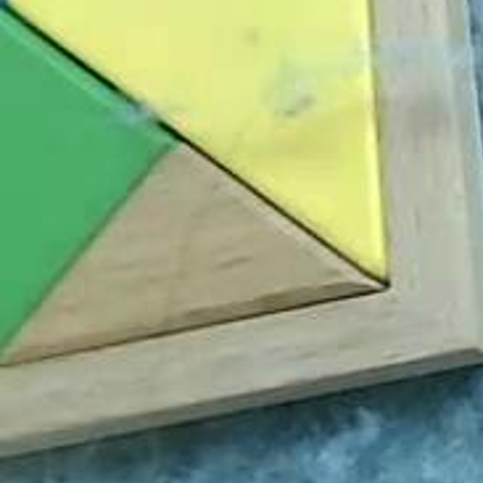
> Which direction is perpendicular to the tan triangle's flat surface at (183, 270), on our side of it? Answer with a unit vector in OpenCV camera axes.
x=-0.50, y=-0.21, z=-0.84
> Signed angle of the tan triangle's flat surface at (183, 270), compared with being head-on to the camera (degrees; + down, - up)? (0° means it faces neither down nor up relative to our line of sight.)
-13
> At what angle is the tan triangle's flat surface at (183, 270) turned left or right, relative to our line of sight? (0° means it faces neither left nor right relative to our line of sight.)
33 degrees left
